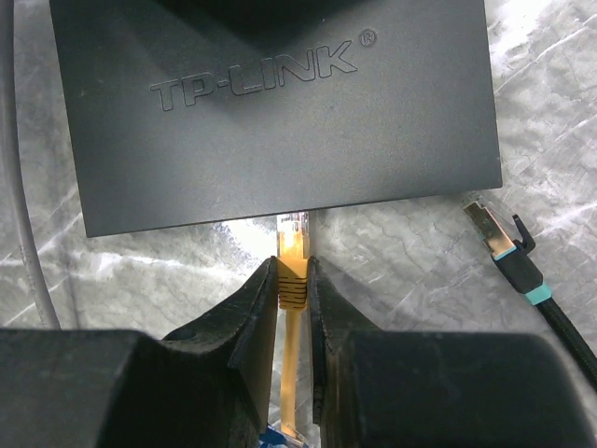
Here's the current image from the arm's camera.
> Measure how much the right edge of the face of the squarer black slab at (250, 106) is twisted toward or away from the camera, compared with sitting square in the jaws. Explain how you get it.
Normal (right, down, forward): x=-0.22, y=0.11, z=-0.97
Line between the fingertips: x=1.00, y=0.00, z=-0.03
Result: 11° toward.
